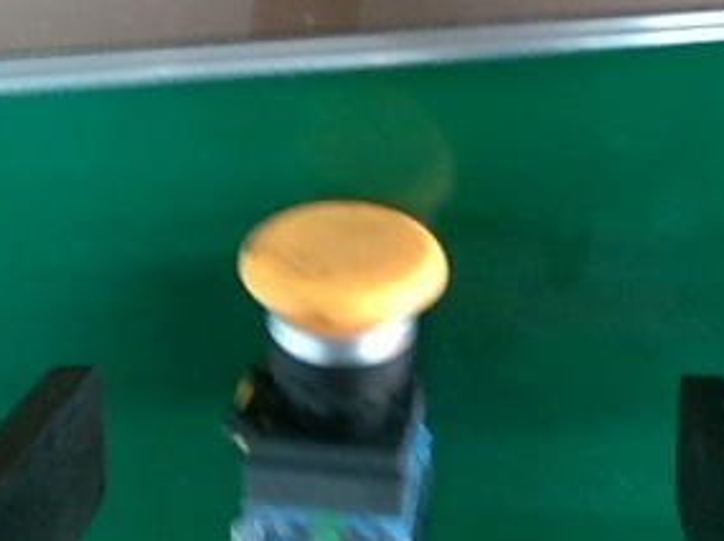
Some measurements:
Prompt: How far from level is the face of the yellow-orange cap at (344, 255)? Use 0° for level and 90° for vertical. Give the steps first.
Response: Normal (right, down, forward): (-0.01, -0.83, -0.55)
Up: (-0.15, 0.44, -0.89)
Result: 83 degrees.

